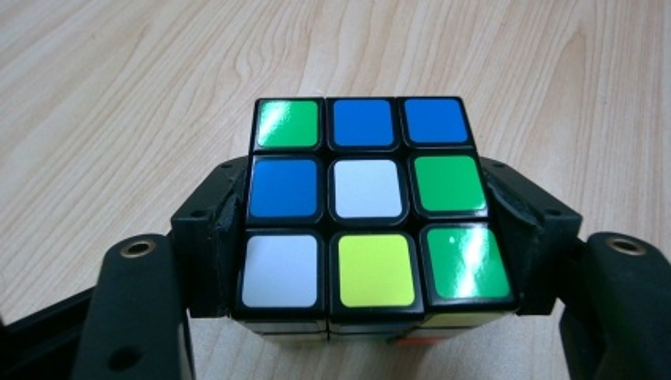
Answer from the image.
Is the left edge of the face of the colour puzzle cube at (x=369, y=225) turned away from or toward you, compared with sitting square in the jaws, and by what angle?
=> away by 1°
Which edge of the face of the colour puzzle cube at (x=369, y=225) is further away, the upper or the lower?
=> upper
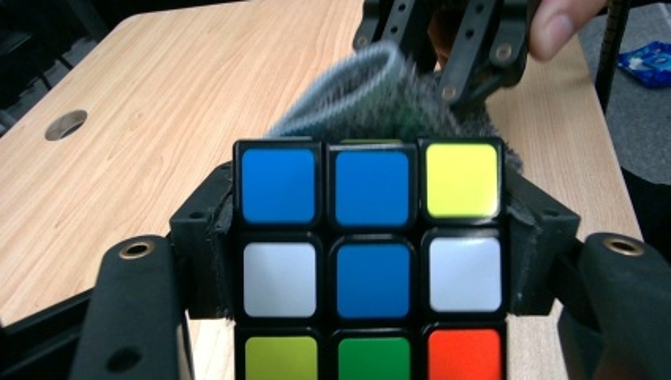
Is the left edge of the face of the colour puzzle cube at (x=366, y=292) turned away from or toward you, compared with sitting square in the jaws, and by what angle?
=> 0°
